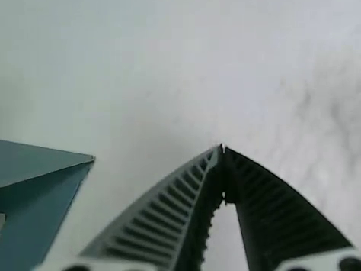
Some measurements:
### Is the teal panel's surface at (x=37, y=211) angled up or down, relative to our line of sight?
up

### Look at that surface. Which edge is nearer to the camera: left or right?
right

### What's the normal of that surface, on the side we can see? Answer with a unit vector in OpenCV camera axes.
(-0.29, -0.32, -0.90)

